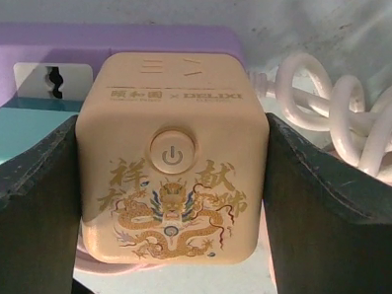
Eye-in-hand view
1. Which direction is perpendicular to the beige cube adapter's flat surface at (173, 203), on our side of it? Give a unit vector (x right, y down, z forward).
[0.06, 0.40, -0.92]
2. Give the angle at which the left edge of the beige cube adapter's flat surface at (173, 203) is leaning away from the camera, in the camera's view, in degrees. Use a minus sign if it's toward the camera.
-1
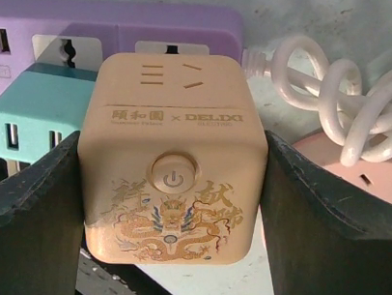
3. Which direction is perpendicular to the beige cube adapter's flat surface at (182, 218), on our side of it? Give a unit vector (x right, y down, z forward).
[0.09, 0.49, -0.87]
